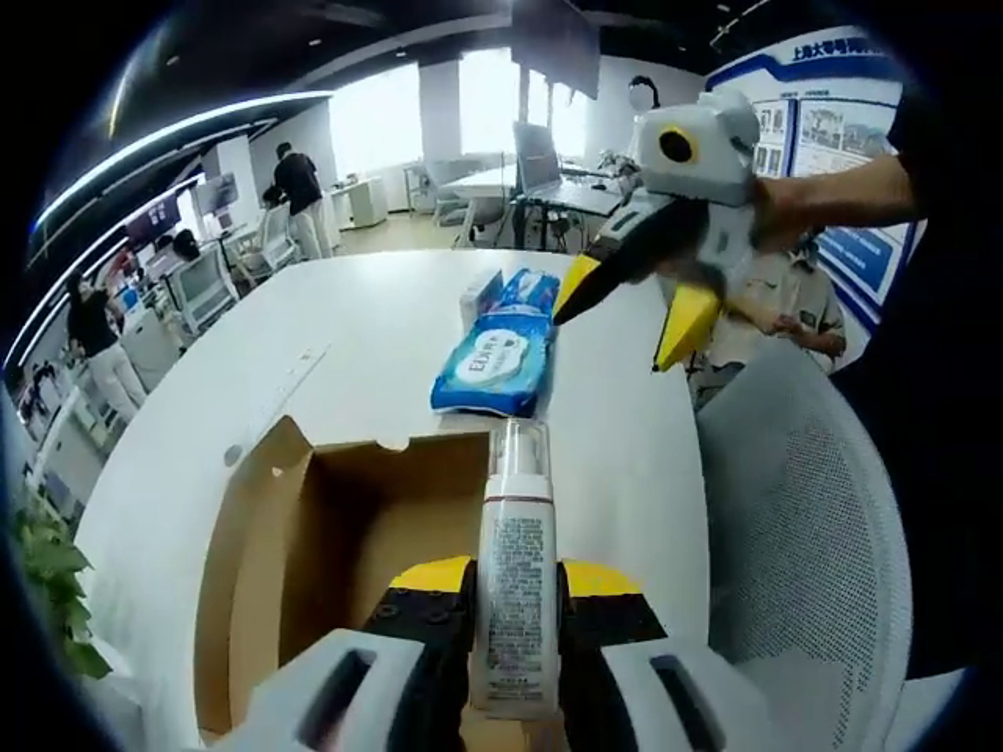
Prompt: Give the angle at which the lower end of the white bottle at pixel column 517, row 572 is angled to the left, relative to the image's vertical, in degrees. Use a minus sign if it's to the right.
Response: 2

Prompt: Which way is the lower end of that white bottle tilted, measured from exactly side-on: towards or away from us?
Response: Towards.

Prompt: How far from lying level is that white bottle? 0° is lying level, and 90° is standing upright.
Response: 3°.

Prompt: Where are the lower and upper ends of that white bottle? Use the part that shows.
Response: column 512, row 719 and column 521, row 420

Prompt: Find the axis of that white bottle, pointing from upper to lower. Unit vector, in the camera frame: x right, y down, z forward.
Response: x=-0.06, y=0.62, z=-0.78

